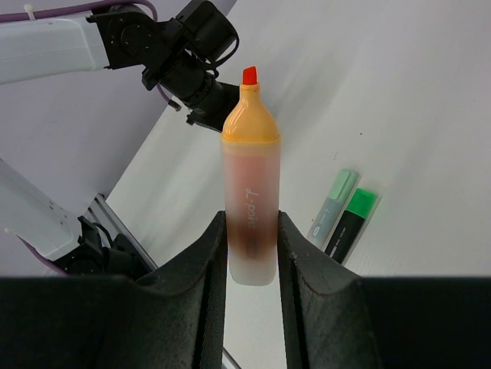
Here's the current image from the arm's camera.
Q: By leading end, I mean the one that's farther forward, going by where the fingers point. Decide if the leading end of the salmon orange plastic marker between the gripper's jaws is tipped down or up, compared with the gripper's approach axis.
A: up
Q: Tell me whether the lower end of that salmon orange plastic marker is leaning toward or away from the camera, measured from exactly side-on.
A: away
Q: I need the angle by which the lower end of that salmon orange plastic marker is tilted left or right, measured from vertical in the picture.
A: 0°
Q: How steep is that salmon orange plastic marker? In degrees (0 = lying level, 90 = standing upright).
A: 41°
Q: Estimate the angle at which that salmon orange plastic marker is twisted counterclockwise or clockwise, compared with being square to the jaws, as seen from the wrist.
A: 1° clockwise
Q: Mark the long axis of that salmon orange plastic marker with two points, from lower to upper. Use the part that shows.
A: (250, 285) and (252, 67)
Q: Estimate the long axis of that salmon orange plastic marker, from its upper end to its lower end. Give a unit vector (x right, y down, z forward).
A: x=0.00, y=0.90, z=0.43
